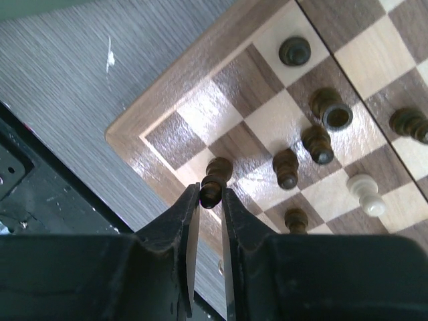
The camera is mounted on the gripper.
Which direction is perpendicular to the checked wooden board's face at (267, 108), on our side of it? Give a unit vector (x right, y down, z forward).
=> (-0.17, 0.42, -0.89)
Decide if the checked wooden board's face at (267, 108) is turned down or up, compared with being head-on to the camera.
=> Down.
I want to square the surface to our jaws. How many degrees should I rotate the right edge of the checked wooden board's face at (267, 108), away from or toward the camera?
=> Turn it away from the camera by 10°.
